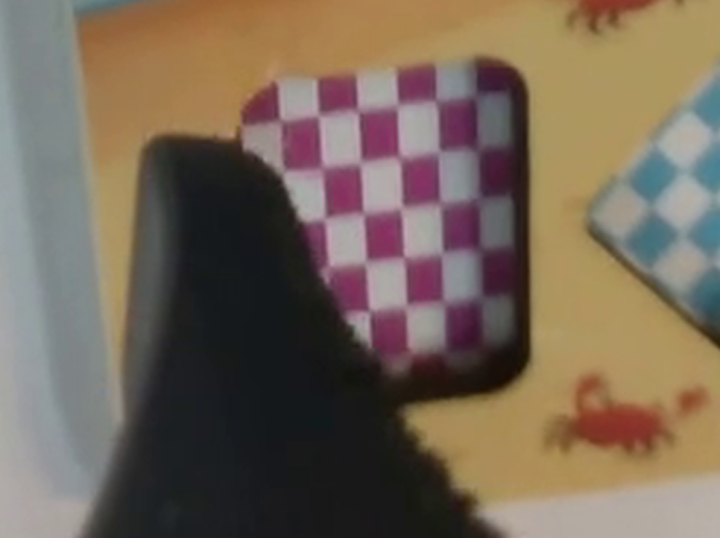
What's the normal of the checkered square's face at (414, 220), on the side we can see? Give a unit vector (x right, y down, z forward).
[0.24, 0.50, -0.83]

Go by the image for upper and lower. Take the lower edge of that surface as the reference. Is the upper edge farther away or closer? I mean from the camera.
Closer

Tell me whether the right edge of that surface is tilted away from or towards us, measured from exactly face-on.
Away

